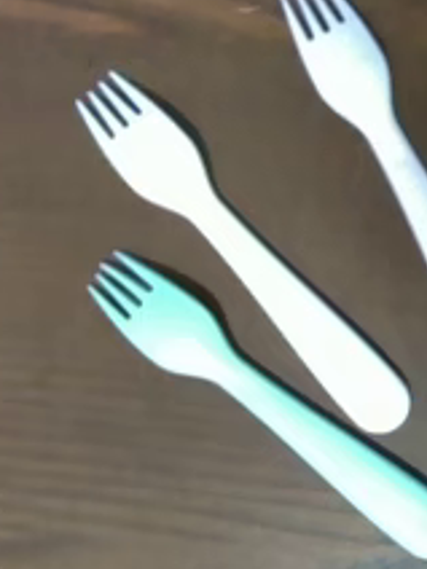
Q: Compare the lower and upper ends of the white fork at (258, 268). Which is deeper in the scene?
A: Upper
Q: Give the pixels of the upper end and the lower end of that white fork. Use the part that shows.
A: (91, 87) and (401, 423)
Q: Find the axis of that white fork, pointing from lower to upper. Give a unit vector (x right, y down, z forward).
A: (-0.63, -0.71, 0.29)
